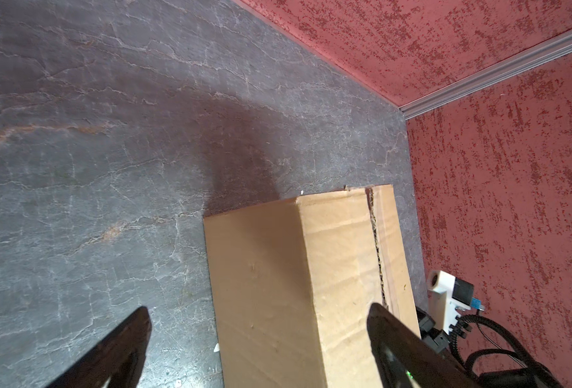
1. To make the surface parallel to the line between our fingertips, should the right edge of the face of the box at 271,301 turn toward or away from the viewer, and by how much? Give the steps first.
Normal (right, down, forward): [-0.72, 0.07, -0.69]
Line between the fingertips: [0.99, 0.00, 0.13]
Result: Turn it away from the viewer by 54 deg
